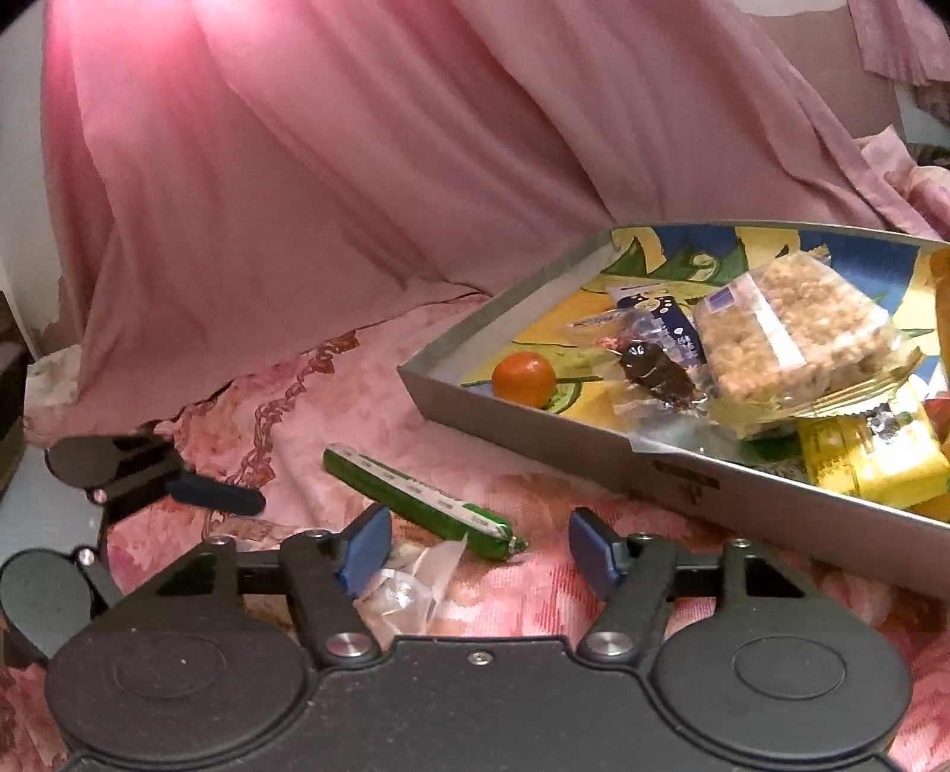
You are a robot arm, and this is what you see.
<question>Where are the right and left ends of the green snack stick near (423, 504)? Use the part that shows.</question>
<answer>(525, 551) and (323, 452)</answer>
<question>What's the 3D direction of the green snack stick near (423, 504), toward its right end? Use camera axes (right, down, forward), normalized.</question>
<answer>(0.73, 0.14, -0.67)</answer>
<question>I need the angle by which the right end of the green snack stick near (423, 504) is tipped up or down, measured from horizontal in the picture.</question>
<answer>26° down</answer>
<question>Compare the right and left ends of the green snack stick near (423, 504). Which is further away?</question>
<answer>Left</answer>
